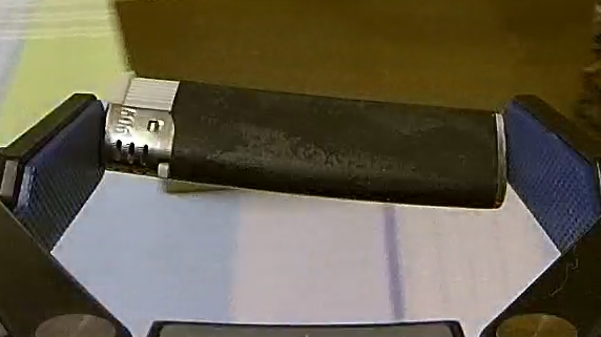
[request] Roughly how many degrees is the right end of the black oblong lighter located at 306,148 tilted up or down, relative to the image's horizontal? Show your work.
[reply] Ends: right 506,165; left 106,120
Result: 6 degrees down
